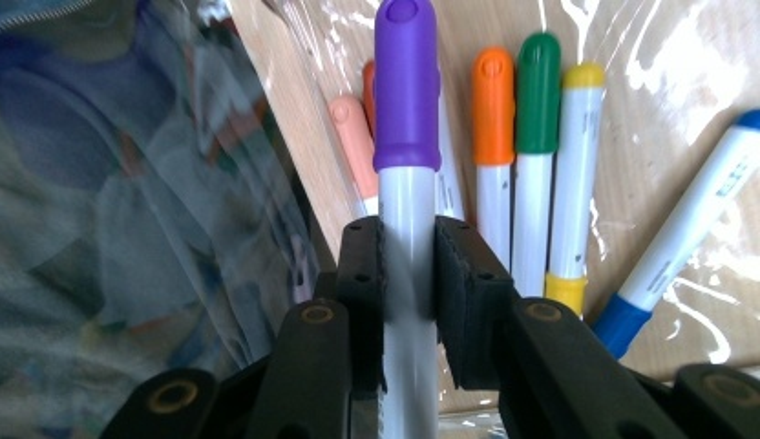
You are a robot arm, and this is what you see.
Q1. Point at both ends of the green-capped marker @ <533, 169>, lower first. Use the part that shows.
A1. <525, 295> and <541, 33>

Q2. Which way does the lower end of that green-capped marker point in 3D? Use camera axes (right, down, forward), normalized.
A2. [0.05, 0.96, 0.28]

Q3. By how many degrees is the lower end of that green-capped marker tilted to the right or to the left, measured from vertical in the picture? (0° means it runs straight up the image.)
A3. left by 3°

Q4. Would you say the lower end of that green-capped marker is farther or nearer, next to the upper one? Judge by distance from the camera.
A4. farther

